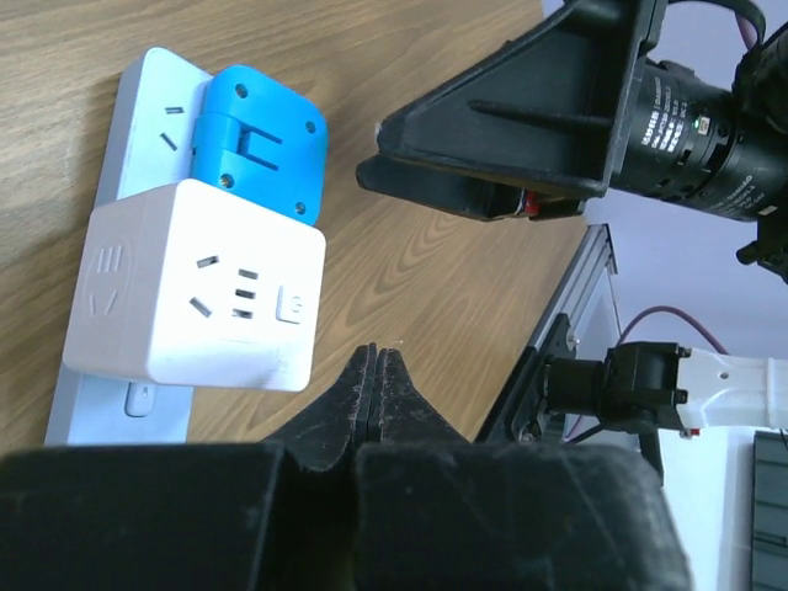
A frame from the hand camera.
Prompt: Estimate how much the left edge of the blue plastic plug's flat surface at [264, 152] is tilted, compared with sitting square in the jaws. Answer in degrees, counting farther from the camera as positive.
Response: -49

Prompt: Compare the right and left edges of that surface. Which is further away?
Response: The right edge

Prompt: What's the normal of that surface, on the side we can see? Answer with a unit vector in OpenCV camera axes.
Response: (0.75, -0.03, -0.67)

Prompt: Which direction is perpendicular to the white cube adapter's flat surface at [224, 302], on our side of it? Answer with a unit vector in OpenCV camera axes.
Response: (0.78, -0.02, -0.62)

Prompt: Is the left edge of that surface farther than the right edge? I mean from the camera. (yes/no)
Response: No

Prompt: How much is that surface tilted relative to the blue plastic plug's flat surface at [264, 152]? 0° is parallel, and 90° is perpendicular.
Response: 3°

